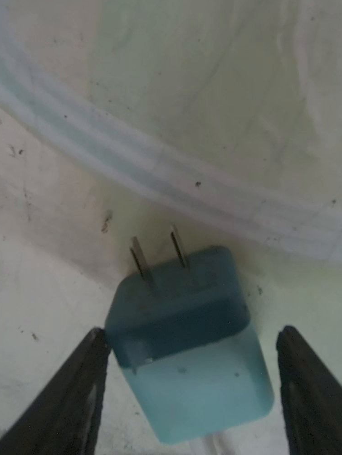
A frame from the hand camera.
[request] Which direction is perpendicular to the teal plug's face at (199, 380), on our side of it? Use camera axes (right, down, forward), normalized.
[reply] (-0.04, 0.41, -0.91)
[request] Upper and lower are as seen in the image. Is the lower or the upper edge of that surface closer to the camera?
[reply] Upper
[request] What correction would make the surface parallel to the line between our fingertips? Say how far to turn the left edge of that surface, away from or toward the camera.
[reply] Turn it away from the camera by 1°
